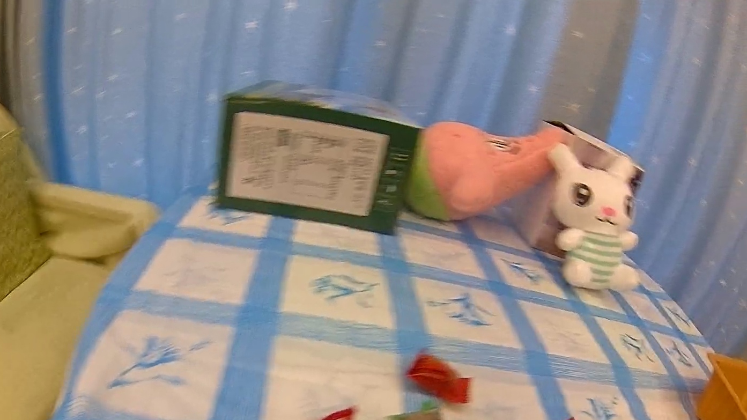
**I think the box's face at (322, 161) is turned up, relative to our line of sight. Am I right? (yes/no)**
No.

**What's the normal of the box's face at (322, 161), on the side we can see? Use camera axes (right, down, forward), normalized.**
[0.10, 0.34, -0.94]

